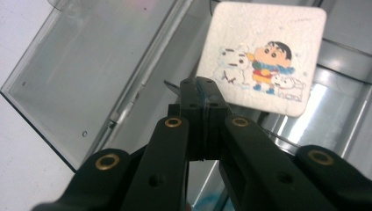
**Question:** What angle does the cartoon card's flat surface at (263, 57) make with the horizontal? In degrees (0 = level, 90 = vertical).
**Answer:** 11 degrees

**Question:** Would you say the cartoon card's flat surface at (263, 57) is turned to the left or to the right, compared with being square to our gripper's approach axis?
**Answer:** Left

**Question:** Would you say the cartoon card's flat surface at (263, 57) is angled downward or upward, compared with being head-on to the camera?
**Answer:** Up

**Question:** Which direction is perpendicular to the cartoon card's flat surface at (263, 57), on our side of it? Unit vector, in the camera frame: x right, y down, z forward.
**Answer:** (-0.33, -0.14, -0.93)

